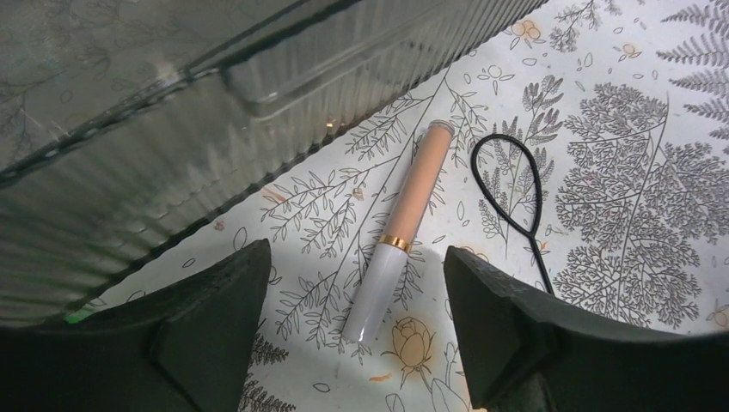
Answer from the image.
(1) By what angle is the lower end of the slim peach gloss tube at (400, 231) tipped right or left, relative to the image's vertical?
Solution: Left by 22°
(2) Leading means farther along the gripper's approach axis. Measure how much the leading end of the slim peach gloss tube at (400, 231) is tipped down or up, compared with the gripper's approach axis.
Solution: Up by 19°
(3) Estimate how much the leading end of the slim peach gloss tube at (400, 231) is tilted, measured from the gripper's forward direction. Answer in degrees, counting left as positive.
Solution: -24
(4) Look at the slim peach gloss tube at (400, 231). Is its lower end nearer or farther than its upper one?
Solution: Nearer
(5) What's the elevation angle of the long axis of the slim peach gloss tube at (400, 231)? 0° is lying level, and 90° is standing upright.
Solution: 0°
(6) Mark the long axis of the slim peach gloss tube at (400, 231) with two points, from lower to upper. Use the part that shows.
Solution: (355, 341) and (444, 121)
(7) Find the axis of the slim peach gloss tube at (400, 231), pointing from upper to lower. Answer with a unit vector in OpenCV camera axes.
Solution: [-0.39, 0.86, -0.33]
